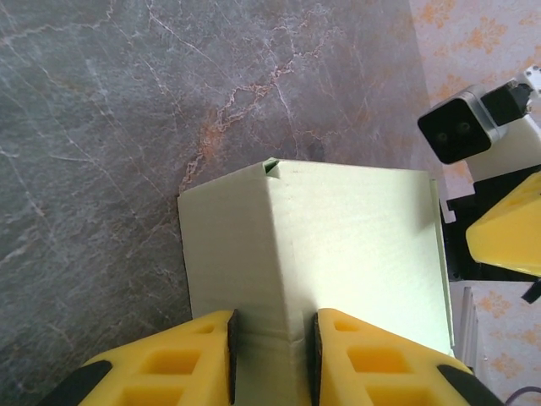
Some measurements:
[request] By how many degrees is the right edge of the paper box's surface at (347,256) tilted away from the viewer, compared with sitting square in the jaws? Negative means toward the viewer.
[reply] 50
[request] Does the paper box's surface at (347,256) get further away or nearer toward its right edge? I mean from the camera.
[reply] Further away.
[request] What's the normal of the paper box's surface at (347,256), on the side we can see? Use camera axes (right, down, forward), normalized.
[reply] [0.75, -0.13, -0.65]
